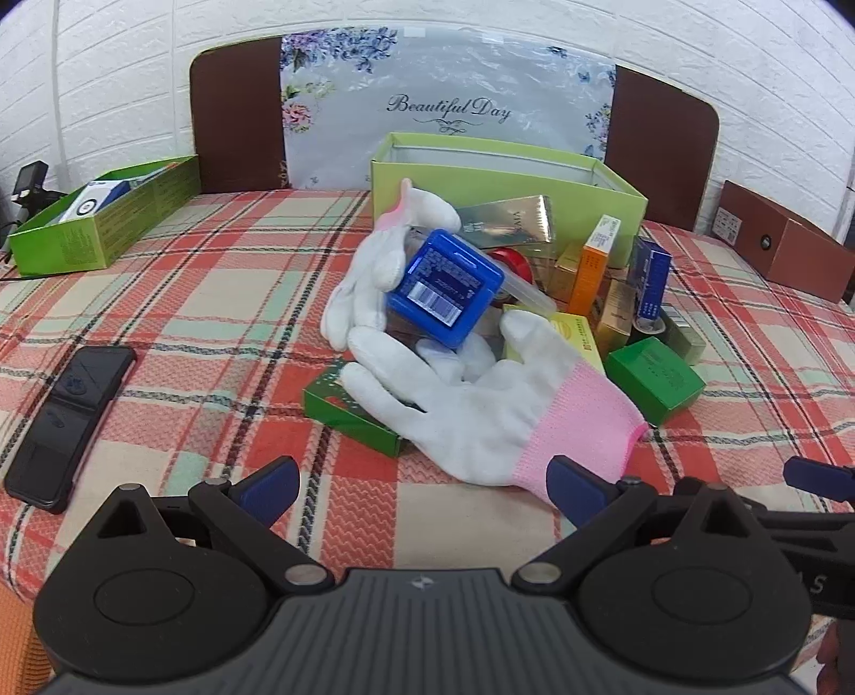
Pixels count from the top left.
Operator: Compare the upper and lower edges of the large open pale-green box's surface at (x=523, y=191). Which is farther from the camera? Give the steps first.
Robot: Normal (right, down, forward): [-0.03, 0.65, -0.76]
Result: the lower edge
